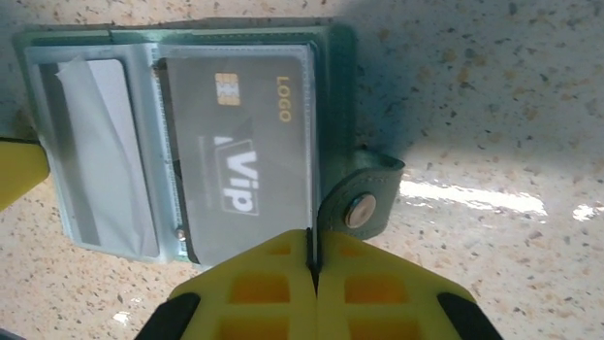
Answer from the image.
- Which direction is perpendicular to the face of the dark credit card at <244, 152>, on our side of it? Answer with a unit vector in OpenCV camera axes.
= [-0.39, 0.38, -0.84]
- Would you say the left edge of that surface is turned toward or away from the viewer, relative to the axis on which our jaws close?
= Away from the viewer.
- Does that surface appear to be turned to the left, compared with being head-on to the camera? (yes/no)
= Yes.
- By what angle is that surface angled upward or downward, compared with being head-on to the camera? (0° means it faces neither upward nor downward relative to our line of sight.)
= Downward by 23°.
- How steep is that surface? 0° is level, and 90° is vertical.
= 1°.
